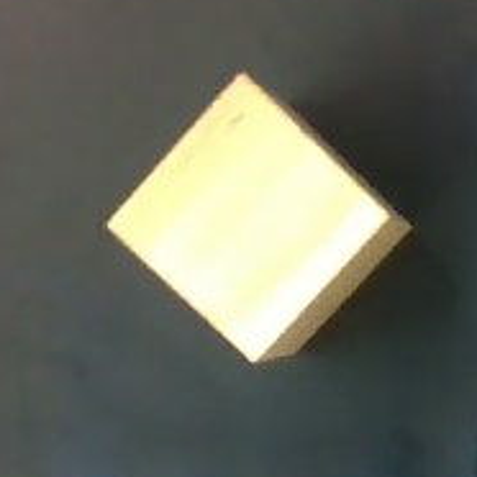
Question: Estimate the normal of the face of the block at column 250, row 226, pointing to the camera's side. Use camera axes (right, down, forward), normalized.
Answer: (-0.24, -0.03, -0.97)

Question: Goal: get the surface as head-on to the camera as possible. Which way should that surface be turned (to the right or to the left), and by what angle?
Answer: Turn it 14° right.

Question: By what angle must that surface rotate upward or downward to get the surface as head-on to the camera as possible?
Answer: Turn it 2° down.

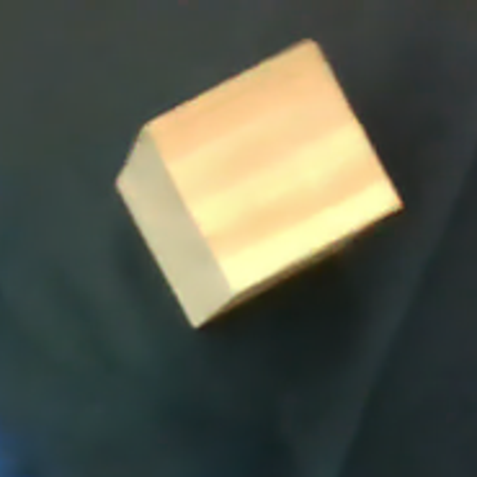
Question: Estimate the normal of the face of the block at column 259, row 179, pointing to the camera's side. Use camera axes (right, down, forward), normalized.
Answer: (0.24, -0.23, -0.94)

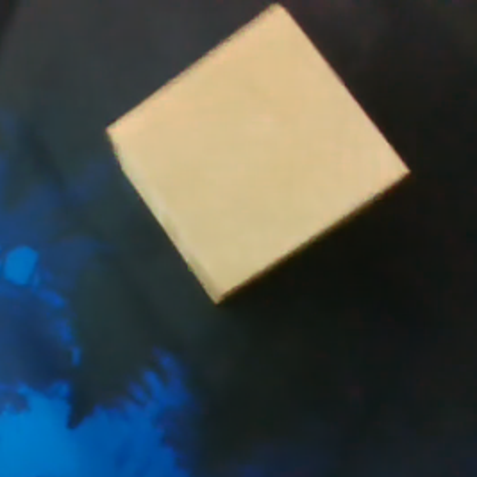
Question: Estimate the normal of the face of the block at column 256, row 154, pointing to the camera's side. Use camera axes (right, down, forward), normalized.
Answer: (0.05, -0.12, -0.99)

